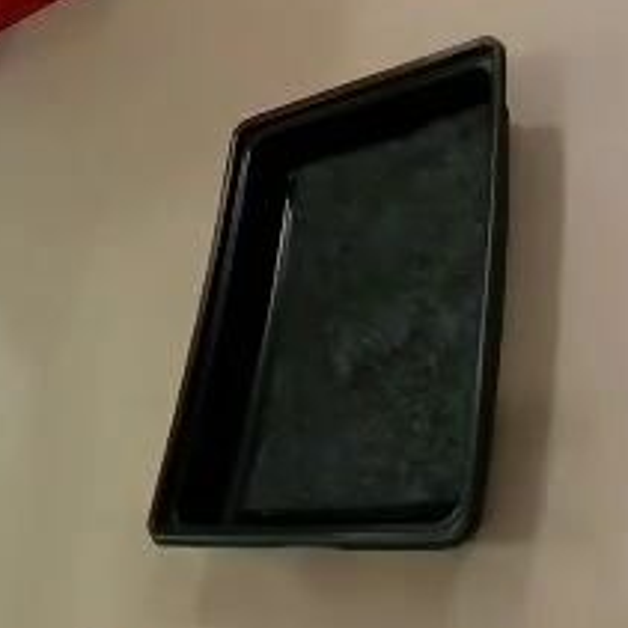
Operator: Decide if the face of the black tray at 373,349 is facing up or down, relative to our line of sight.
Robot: Up
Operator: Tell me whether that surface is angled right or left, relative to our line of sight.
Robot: Left
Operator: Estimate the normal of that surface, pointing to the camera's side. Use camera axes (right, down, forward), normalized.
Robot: x=-0.57, y=-0.45, z=-0.69
